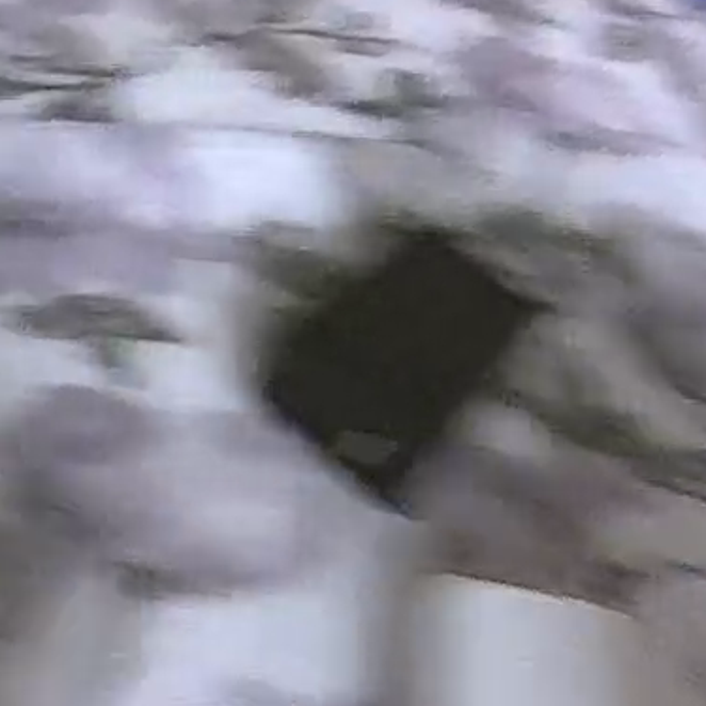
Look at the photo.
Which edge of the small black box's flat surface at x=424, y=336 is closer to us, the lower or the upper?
Lower
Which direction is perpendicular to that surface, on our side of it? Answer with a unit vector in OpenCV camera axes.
x=0.35, y=-0.59, z=-0.73
